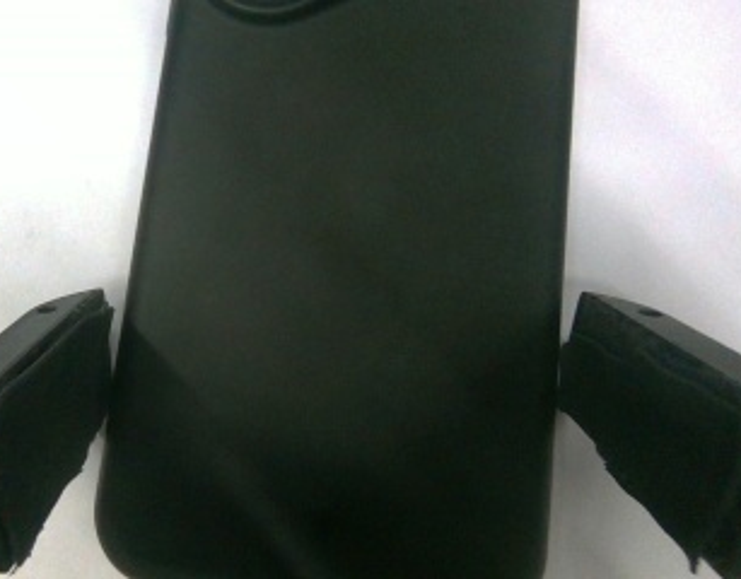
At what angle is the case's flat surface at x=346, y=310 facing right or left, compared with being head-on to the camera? Right by 4 degrees.
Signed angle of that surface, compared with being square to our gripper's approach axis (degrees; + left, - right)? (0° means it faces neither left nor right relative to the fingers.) 3
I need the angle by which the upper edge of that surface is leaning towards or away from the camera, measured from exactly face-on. Away by 2 degrees.
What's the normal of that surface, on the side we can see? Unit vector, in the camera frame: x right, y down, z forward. x=0.12, y=-0.07, z=-0.99
